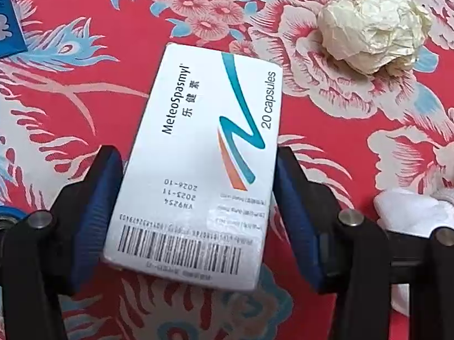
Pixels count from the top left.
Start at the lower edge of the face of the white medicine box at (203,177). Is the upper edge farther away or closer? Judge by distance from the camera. farther away
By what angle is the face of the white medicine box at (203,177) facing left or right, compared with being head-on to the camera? 4° right
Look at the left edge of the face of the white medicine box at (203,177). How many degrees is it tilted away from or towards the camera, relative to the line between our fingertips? 3° towards
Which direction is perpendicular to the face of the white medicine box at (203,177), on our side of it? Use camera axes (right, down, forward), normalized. x=0.13, y=-0.32, z=-0.94
